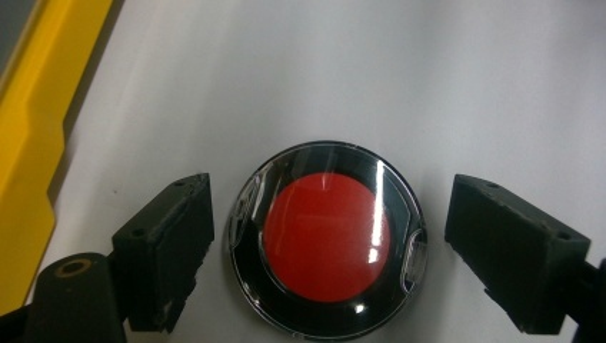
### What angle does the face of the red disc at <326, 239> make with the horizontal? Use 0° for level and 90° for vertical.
2°.

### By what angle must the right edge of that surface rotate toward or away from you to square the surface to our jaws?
Turn it 1° away from me.

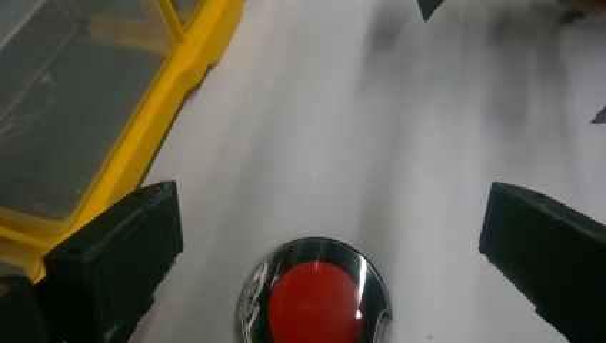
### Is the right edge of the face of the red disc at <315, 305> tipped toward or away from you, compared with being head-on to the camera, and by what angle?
2° away.

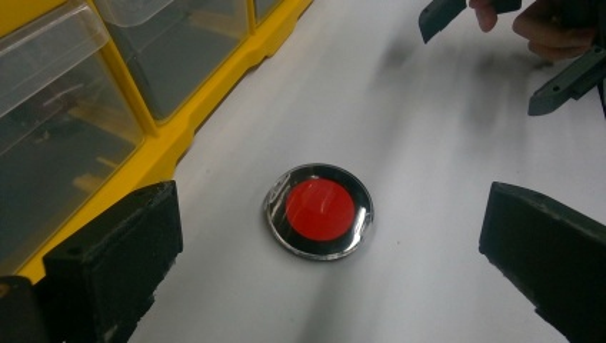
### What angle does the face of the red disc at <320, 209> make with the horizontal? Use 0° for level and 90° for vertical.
2°.

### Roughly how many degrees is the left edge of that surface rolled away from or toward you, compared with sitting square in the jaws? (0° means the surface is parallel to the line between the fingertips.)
3° toward.

